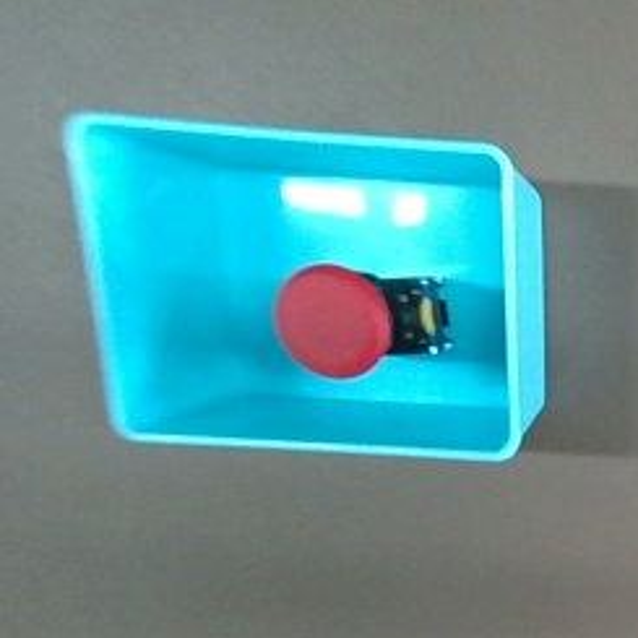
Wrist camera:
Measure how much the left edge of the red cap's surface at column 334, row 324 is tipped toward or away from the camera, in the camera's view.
away from the camera by 20 deg
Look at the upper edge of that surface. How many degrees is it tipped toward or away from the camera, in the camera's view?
toward the camera by 1 deg
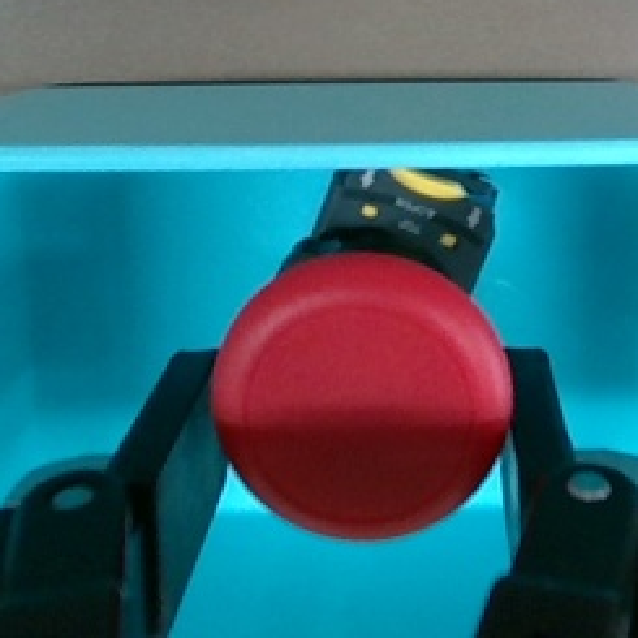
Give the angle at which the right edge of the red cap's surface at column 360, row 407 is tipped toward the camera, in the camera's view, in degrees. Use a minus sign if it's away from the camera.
5
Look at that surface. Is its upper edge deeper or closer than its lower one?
closer
